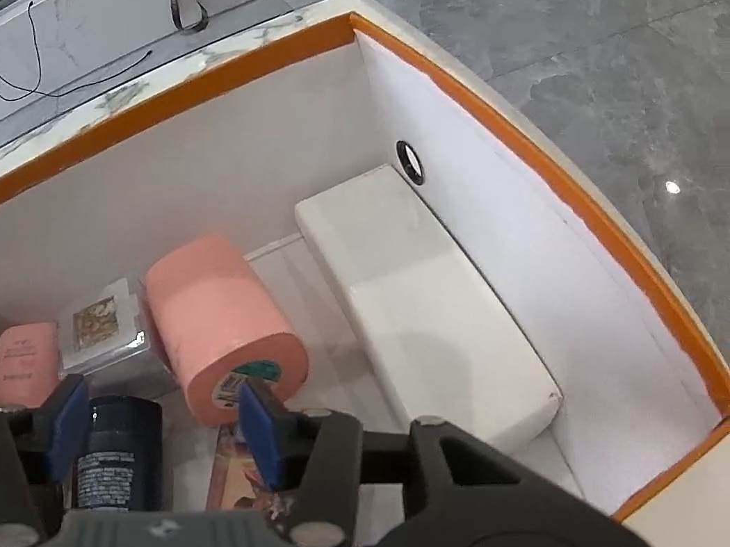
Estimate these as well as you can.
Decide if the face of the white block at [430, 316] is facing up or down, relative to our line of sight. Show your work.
Normal (right, down, forward): [-0.12, -0.60, -0.79]
Result: up

